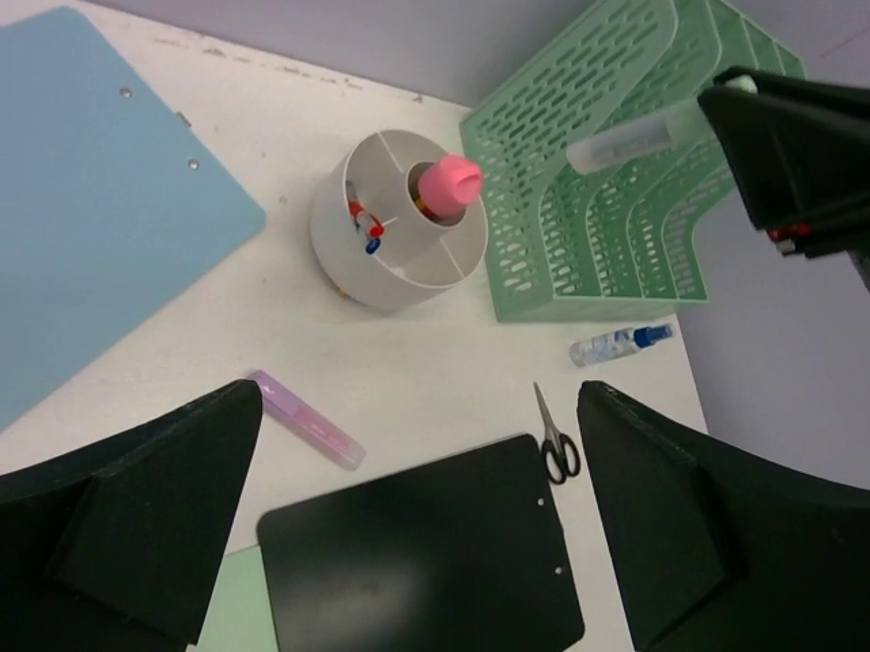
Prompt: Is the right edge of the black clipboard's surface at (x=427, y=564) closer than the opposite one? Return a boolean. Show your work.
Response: Normal (right, down, forward): x=0.56, y=-0.27, z=-0.79
Result: False

